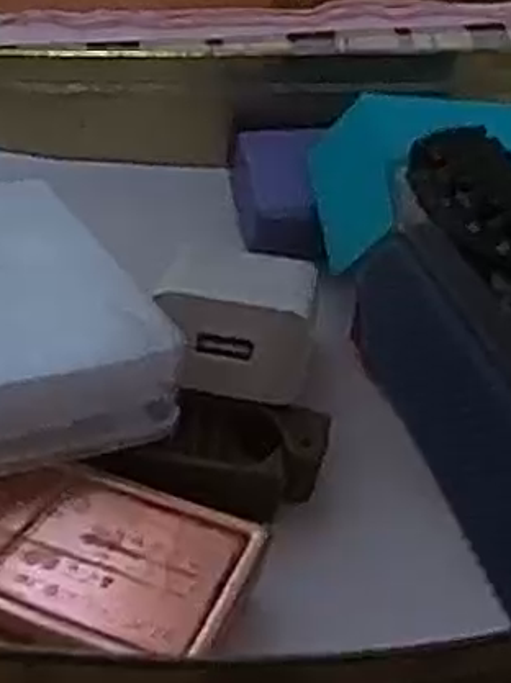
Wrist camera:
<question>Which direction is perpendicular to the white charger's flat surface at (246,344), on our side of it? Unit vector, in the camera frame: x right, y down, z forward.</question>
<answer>x=-0.05, y=0.34, z=-0.94</answer>
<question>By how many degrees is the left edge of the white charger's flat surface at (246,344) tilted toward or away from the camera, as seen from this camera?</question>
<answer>4° away</answer>
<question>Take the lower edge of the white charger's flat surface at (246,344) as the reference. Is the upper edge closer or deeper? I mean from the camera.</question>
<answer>Closer</answer>
